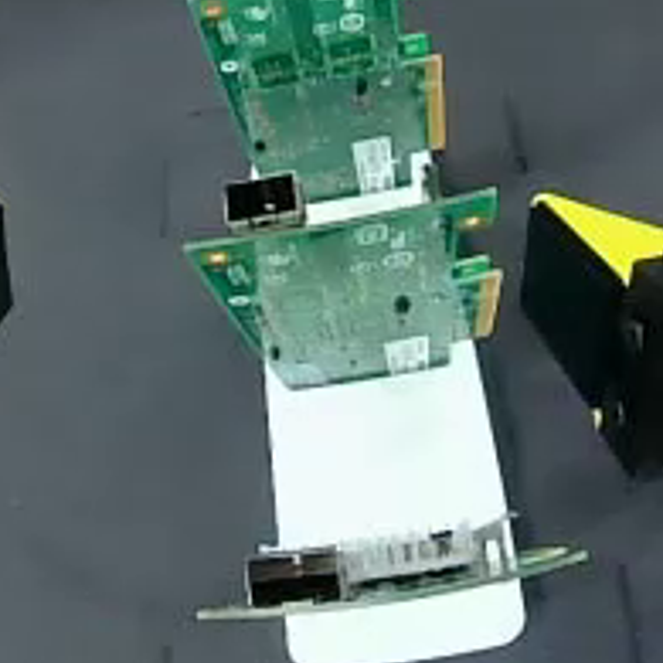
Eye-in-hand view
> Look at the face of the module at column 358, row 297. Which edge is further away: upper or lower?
Lower.
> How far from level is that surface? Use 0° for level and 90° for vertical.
89°.
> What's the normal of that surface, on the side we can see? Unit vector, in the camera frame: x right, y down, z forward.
x=0.11, y=0.94, z=-0.33
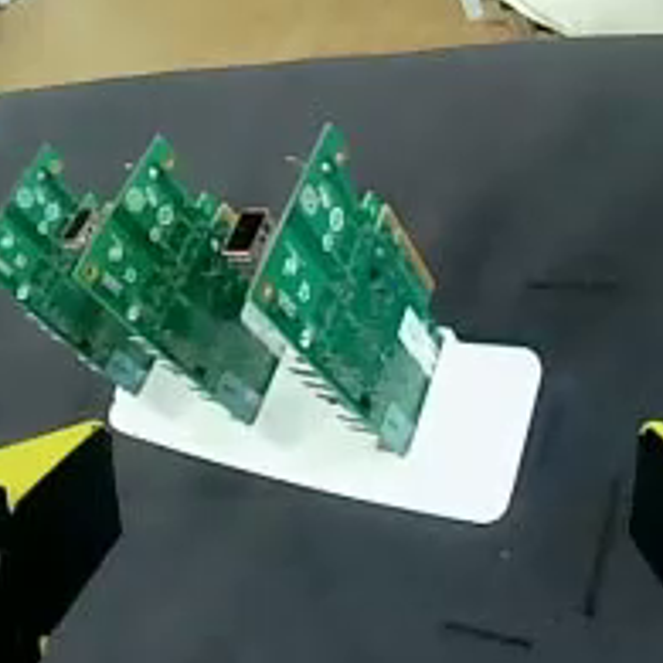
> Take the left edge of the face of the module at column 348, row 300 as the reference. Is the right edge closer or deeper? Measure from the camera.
Deeper.
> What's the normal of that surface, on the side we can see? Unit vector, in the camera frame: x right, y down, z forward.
x=0.83, y=0.14, z=-0.54
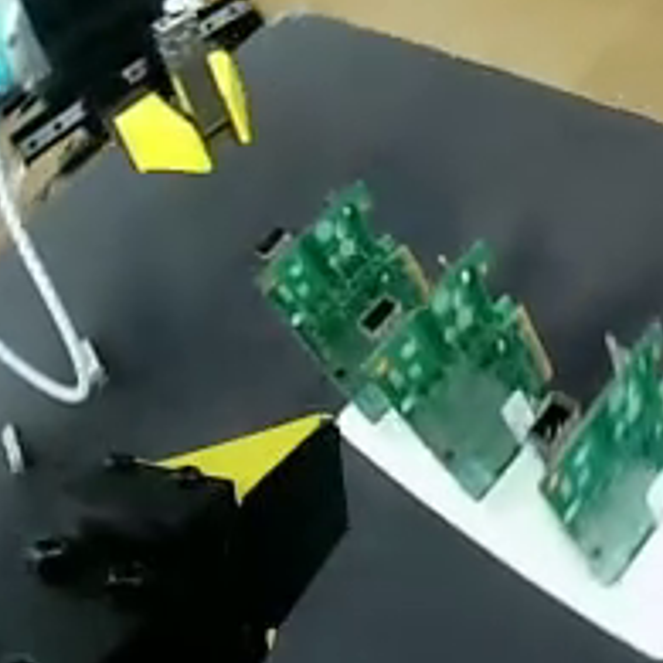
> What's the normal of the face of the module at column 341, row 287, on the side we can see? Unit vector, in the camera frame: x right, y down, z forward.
x=0.57, y=0.41, z=-0.71
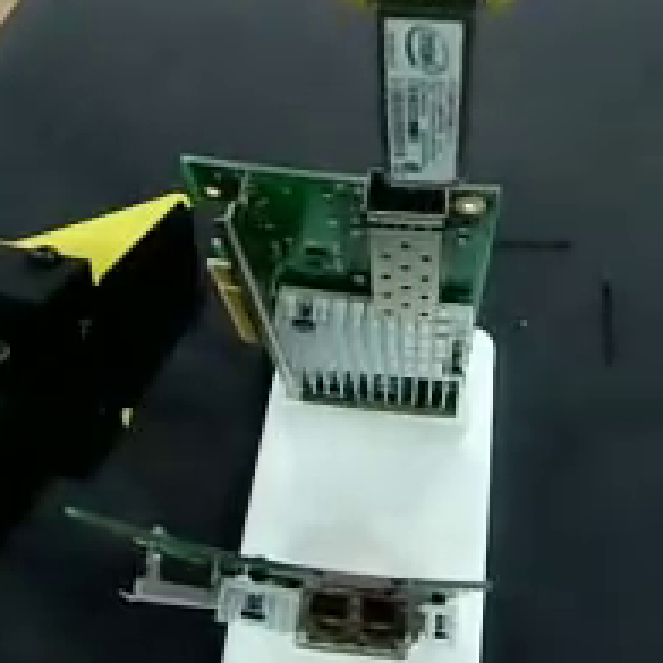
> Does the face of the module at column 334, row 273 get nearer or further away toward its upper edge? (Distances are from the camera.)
Nearer.
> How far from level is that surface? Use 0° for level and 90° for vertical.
86°.
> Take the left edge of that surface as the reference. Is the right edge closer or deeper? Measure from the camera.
Closer.
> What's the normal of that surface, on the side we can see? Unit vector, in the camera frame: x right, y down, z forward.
x=-0.19, y=0.87, z=-0.45
